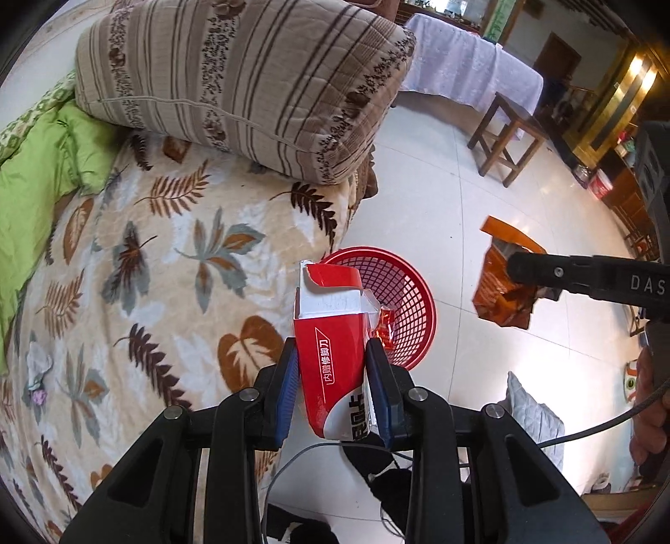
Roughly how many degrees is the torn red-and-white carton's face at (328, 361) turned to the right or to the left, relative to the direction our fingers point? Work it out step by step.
Normal (right, down, forward): (0.01, -0.15, -0.99)
Fingers: (-0.02, -0.24, 0.97)
Result: 0°.
